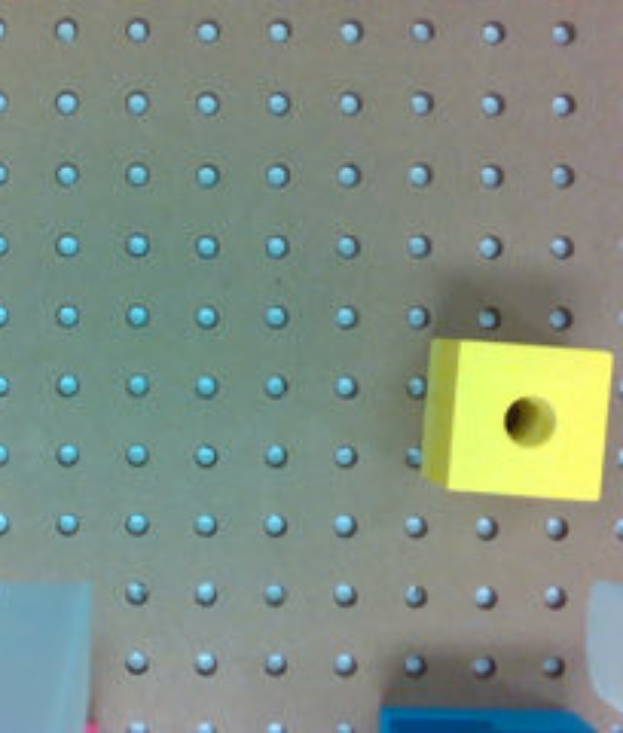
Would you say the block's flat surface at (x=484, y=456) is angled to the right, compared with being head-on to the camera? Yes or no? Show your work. Normal (right, down, forward): (0.18, 0.03, -0.98)
Result: yes
